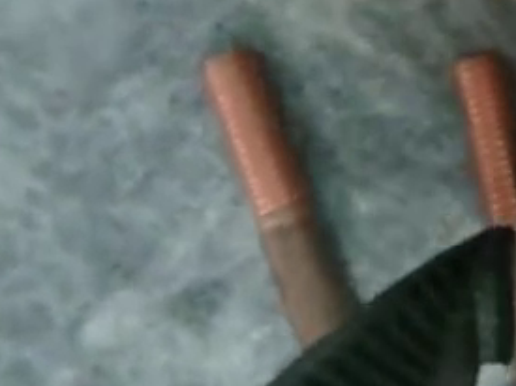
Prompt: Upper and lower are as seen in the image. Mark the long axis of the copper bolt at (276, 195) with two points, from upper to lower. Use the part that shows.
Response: (222, 53) and (329, 336)

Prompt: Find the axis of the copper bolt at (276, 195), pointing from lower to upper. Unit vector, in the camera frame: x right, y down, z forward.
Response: [-0.34, -0.94, 0.08]

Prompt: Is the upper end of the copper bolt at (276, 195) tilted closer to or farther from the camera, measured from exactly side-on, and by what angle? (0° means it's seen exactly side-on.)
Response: 4° farther

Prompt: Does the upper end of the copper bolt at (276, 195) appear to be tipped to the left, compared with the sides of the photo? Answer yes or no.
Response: Yes

